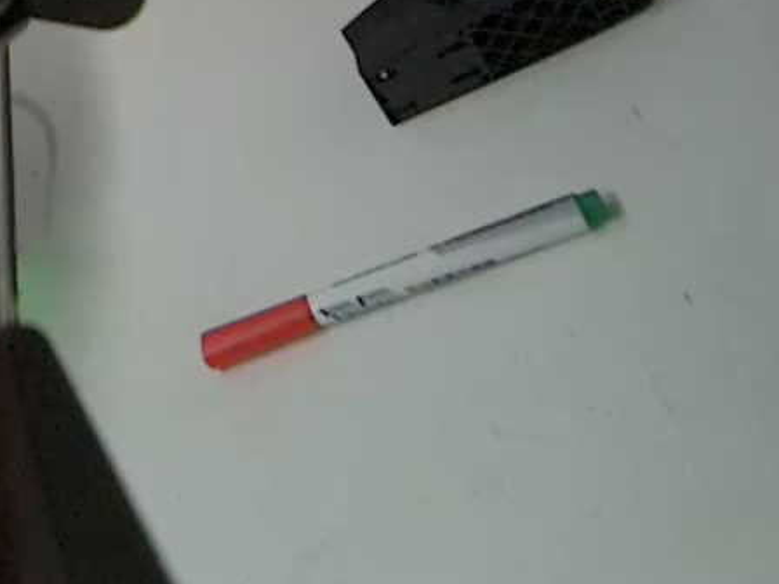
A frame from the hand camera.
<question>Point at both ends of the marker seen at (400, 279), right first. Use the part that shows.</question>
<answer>(614, 198) and (202, 354)</answer>
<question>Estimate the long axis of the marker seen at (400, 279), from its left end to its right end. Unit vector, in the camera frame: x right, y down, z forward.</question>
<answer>(0.91, -0.39, -0.13)</answer>
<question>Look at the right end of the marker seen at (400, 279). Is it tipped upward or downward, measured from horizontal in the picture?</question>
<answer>upward</answer>
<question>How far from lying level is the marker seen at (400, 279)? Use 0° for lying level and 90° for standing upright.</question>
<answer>0°</answer>
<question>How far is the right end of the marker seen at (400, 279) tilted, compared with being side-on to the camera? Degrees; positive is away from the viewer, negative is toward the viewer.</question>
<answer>-7</answer>
